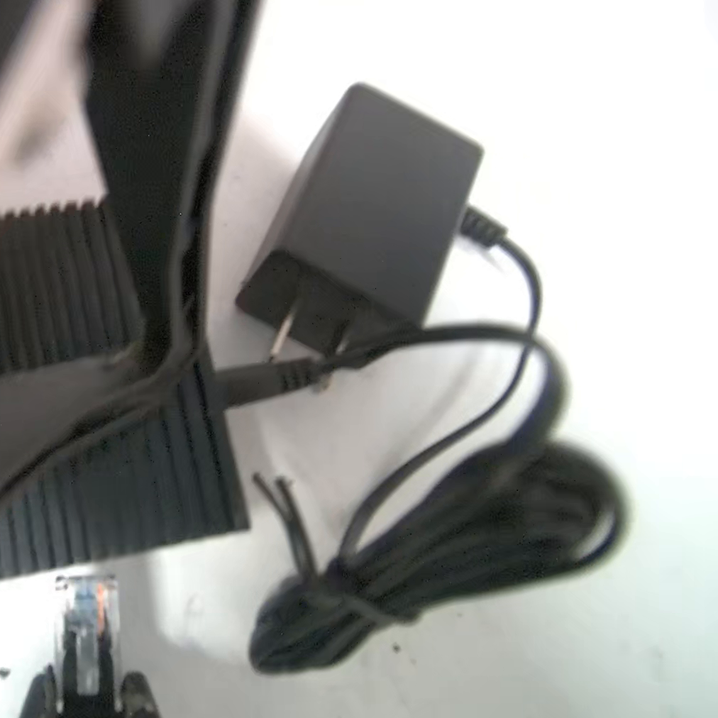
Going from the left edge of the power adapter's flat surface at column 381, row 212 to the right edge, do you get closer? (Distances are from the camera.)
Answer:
No.
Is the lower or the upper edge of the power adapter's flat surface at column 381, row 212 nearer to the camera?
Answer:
Lower.
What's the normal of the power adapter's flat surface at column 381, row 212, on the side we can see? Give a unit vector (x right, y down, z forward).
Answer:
[0.51, -0.33, -0.79]
